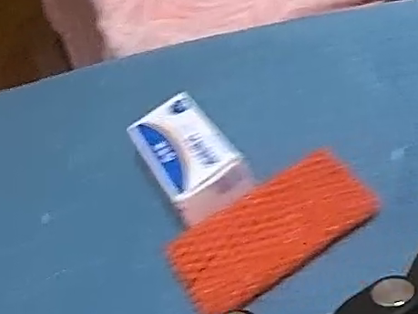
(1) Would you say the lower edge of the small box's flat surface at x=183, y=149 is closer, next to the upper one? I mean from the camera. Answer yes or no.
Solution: Yes.
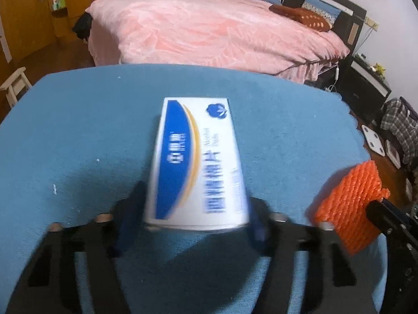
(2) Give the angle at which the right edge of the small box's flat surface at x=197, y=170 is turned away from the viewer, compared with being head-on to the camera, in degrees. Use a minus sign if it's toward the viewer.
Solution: 1
